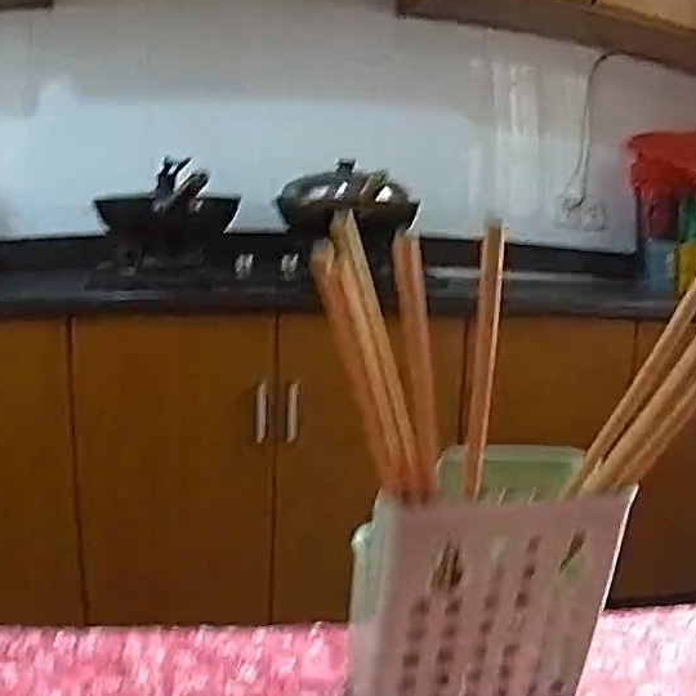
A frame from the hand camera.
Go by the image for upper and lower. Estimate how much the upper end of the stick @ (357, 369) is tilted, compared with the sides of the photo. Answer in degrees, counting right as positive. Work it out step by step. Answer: Ends: upper (318, 244); lower (392, 495)
Result: -16
